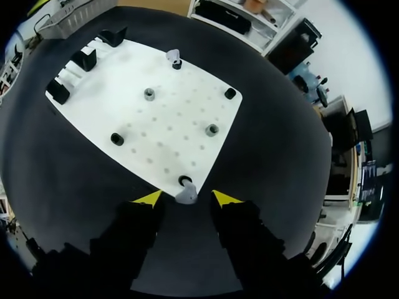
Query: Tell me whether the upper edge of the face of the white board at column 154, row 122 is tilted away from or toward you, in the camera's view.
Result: Away.
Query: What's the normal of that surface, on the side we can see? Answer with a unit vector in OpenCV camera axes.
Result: [0.27, -0.15, -0.95]
